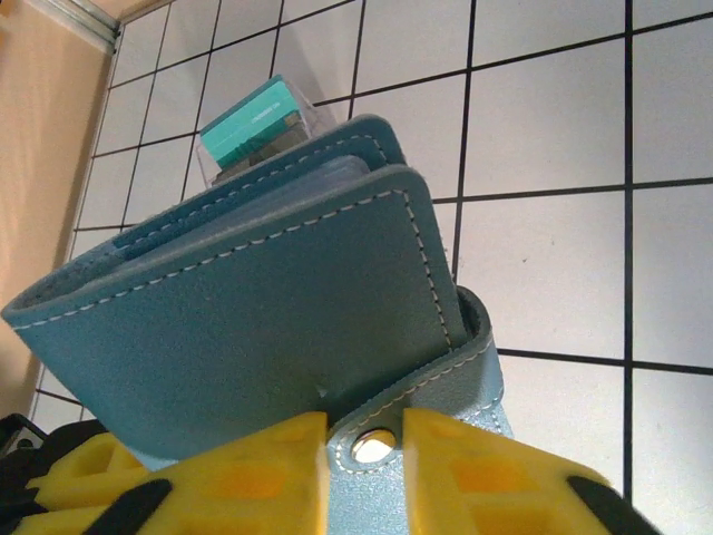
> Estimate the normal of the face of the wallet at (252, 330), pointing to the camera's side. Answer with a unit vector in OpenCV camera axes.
x=0.08, y=0.48, z=-0.87
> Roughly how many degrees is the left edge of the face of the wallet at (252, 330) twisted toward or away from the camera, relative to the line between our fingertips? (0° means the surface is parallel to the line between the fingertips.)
5° toward the camera
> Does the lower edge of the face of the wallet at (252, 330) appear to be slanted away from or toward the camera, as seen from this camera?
away from the camera
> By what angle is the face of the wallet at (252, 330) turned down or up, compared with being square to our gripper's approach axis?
3° down
